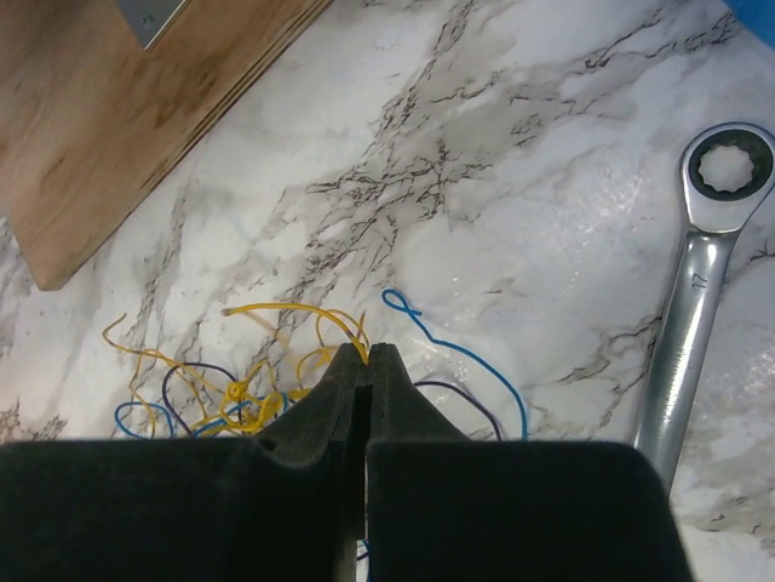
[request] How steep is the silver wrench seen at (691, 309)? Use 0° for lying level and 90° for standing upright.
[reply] 1°
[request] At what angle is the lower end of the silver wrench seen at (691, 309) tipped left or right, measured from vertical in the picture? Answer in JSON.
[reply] {"direction": "left", "degrees": 15}
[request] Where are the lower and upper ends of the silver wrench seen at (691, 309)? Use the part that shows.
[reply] (645, 482) and (739, 123)
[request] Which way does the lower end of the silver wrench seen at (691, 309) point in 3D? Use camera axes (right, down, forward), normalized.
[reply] x=-0.18, y=0.98, z=0.11
